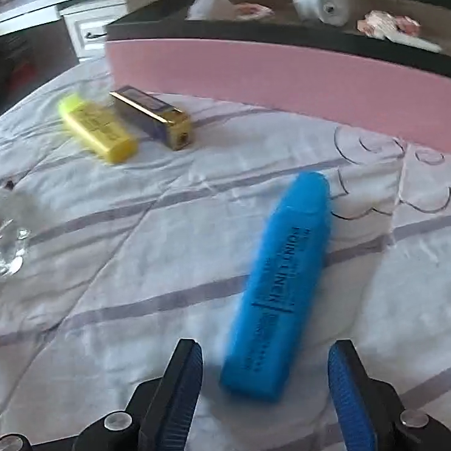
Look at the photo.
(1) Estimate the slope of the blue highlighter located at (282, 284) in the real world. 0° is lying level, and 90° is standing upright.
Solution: 4 degrees
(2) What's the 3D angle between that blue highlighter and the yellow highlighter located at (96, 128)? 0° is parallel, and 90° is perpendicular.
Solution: 61 degrees
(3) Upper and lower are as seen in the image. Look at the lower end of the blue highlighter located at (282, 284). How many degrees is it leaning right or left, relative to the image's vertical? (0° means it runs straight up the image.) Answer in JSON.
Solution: {"direction": "left", "degrees": 17}
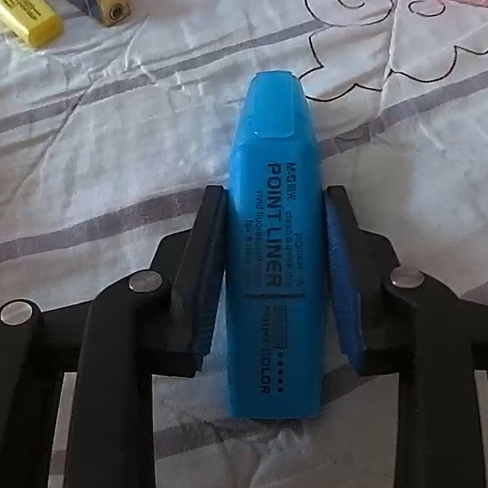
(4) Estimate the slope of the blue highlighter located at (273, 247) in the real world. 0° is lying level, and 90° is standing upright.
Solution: 11 degrees
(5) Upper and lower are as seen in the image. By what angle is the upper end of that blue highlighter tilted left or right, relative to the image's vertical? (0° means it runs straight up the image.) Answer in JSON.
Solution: {"direction": "none", "degrees": 0}
